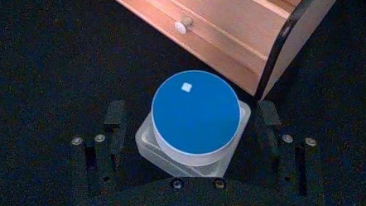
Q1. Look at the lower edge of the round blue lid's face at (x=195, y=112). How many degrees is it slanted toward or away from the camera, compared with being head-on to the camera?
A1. Toward the camera by 22°.

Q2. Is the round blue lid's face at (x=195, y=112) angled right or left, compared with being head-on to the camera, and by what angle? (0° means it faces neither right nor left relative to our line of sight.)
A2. 0°.

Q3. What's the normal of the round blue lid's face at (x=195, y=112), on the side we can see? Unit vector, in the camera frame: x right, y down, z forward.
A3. (-0.02, -0.41, -0.91)

